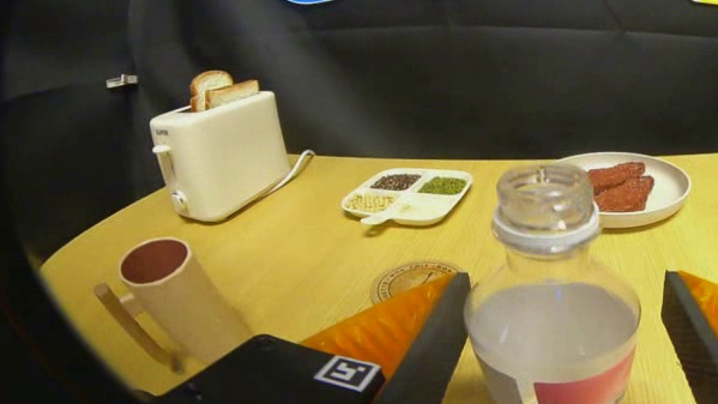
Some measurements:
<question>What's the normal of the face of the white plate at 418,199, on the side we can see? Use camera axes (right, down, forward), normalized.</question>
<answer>[-0.21, -0.88, -0.43]</answer>
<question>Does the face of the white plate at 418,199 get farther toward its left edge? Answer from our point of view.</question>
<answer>yes</answer>
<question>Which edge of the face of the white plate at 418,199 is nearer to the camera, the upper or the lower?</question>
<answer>lower</answer>
